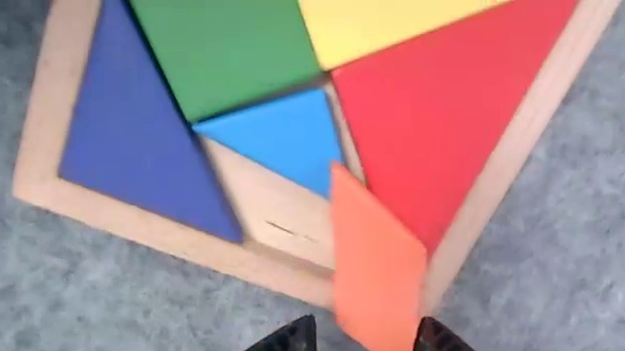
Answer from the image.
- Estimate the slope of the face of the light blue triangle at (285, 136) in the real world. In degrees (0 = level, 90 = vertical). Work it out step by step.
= Normal (right, down, forward): x=0.05, y=0.29, z=-0.96
Up: x=0.06, y=0.23, z=-0.97
Result: 3 deg
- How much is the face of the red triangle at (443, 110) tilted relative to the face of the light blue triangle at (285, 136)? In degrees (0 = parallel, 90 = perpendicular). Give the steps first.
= Normal (right, down, forward): x=0.07, y=0.23, z=-0.97
Other normal: x=0.05, y=0.29, z=-0.96
Result: 4 deg
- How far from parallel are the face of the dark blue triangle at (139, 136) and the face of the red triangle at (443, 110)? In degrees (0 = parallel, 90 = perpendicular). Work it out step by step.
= Normal (right, down, forward): x=0.04, y=0.24, z=-0.97
Other normal: x=0.07, y=0.23, z=-0.97
Result: 2 deg
